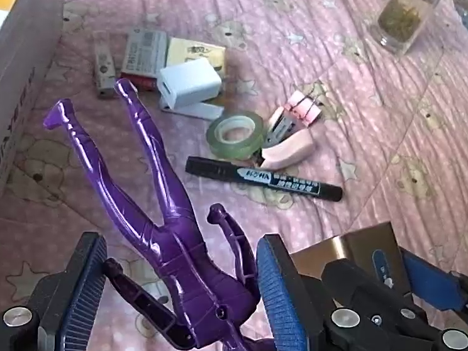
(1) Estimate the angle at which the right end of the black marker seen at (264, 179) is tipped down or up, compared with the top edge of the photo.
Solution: down by 11 degrees
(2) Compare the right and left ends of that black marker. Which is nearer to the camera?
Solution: the left end
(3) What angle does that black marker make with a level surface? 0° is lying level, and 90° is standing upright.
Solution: 1 degree
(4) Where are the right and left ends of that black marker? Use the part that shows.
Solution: (343, 194) and (186, 163)
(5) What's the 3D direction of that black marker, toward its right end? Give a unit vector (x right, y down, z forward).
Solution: x=0.95, y=0.19, z=0.25
